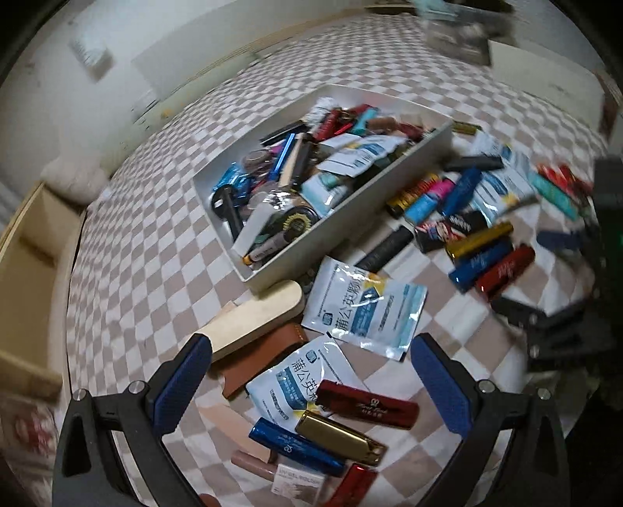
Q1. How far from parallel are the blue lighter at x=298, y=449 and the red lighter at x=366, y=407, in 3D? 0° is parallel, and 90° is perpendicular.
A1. 7°

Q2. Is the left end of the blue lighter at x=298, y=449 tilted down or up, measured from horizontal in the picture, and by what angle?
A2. Up by 27°

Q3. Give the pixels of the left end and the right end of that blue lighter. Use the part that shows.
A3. x=254, y=424 and x=344, y=470

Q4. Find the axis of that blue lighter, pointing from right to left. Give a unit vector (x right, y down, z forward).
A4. x=-0.88, y=-0.33, z=0.35

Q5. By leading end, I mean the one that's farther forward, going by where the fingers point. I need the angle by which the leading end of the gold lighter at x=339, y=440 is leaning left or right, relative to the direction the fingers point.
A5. Left by 62°

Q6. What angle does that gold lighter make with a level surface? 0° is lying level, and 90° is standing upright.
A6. 7°

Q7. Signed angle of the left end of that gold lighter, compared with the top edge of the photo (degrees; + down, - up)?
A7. -26

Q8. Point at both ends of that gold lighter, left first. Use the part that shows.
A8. x=298, y=418 and x=381, y=458

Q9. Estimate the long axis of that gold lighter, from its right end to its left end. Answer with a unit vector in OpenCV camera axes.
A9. x=-0.86, y=-0.35, z=0.38

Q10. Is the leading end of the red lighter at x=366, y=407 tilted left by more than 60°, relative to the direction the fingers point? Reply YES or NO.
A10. YES

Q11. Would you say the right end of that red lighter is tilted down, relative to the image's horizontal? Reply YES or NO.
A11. YES

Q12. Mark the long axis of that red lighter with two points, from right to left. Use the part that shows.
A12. x=417, y=419 and x=316, y=391

